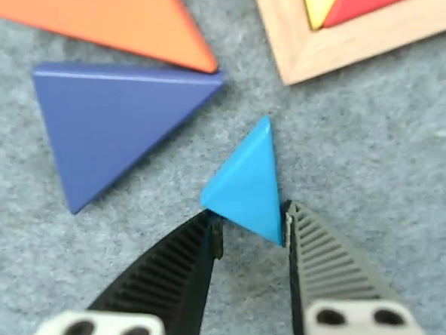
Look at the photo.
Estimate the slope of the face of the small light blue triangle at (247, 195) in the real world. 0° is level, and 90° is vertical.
1°
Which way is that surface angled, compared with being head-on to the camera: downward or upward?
down
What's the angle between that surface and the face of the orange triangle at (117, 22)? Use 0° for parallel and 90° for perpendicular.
2°
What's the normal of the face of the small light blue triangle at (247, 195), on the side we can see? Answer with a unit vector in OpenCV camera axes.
[-0.03, 0.56, -0.83]
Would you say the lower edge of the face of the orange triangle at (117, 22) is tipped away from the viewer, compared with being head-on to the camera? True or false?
true
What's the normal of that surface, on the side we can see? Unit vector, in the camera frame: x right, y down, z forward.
[-0.03, 0.53, -0.84]
